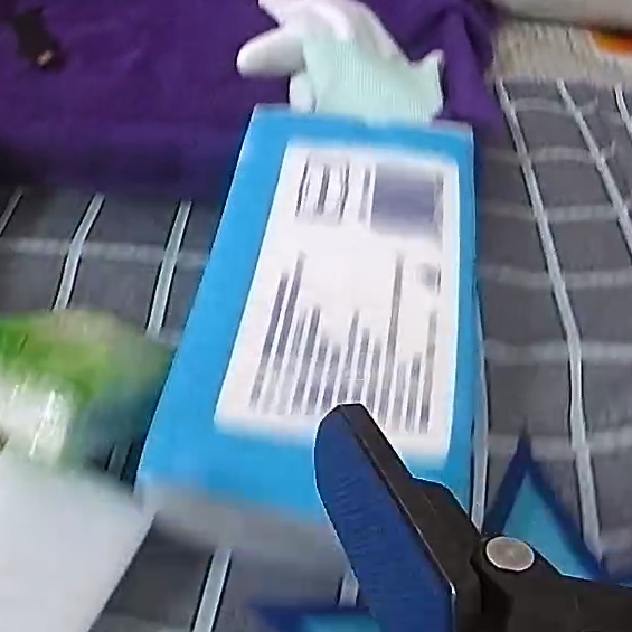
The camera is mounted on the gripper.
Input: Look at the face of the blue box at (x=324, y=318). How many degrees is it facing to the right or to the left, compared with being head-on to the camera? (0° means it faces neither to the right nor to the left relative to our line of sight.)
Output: Right by 3°
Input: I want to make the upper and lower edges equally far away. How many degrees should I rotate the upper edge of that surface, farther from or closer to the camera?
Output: Turn it closer to the camera by 35°
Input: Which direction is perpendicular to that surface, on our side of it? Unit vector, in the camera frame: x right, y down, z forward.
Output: x=0.03, y=-0.58, z=-0.82
